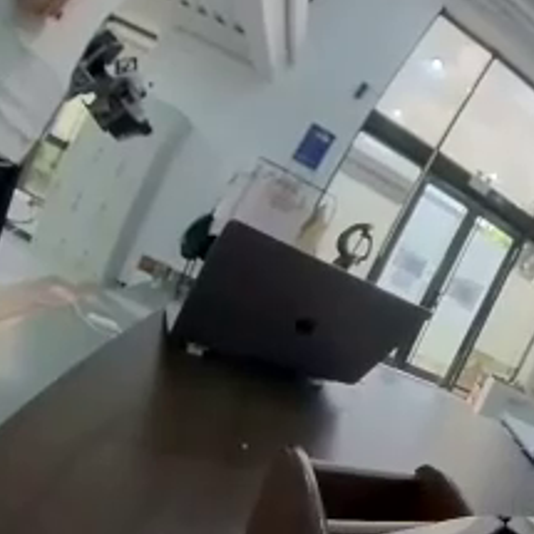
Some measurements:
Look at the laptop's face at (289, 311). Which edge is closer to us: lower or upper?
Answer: Upper
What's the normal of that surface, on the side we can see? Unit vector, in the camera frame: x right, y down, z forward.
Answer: (-0.10, 0.68, -0.73)
